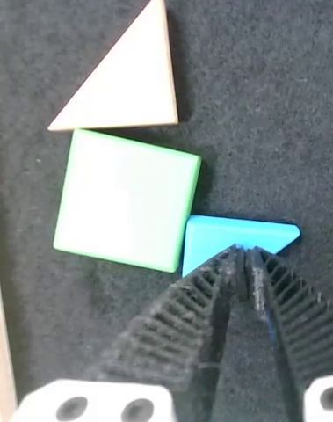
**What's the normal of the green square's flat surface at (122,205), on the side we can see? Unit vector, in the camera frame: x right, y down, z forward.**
x=-0.27, y=0.10, z=-0.96

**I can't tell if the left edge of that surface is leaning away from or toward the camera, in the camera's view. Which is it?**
Away

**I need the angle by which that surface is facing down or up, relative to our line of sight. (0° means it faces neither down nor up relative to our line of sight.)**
5° down

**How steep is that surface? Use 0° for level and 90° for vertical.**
3°

